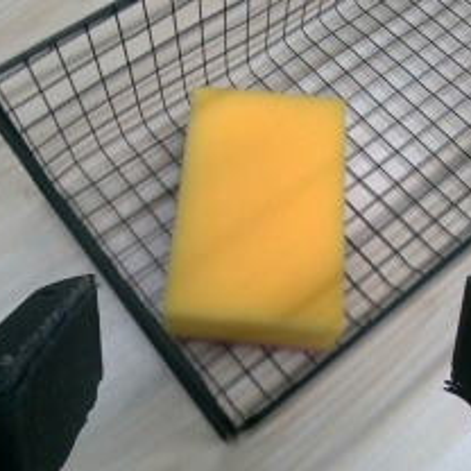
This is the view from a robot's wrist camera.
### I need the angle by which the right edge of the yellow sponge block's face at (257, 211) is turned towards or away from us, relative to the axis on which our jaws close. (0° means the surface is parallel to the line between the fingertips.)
2 degrees away.

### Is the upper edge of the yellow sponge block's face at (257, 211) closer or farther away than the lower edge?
Farther away.

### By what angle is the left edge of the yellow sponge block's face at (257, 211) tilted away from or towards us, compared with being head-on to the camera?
5 degrees towards.

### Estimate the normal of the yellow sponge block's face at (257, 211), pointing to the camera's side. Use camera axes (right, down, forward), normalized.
x=0.03, y=-0.41, z=-0.91

